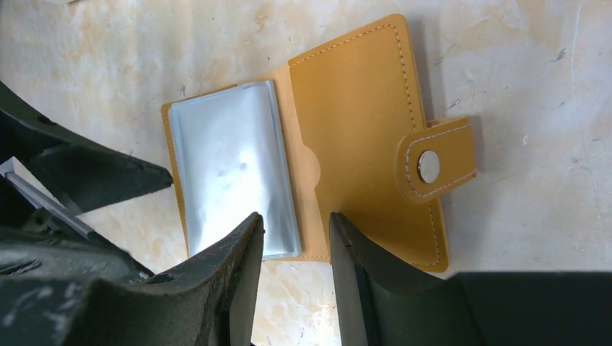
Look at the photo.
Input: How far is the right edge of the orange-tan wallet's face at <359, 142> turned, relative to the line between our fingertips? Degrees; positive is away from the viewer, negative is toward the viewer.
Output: -40
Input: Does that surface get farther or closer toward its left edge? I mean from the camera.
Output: farther
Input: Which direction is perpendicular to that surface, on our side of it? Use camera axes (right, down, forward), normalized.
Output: (-0.63, 0.19, -0.75)
